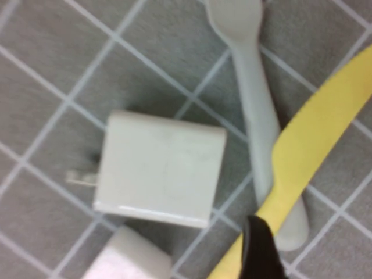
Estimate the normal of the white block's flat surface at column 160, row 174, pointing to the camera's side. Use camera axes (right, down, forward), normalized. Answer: [0.03, 0.05, -1.00]
